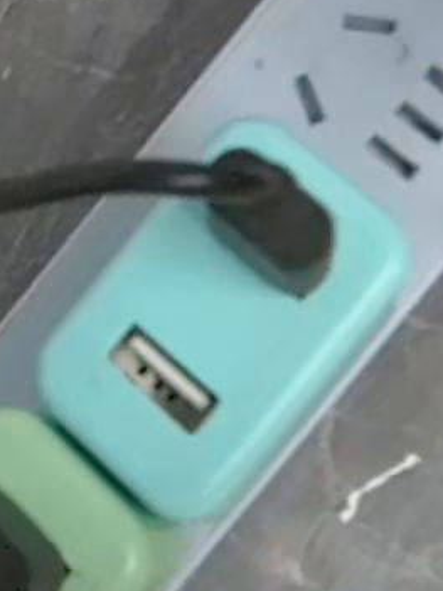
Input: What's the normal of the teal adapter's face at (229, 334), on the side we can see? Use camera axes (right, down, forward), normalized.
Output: x=-0.06, y=-0.12, z=-0.99
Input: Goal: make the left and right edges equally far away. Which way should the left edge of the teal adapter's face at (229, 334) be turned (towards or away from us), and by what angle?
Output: turn it towards us by 3°
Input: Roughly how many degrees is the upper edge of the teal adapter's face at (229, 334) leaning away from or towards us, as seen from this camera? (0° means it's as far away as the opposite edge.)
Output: away from us by 5°
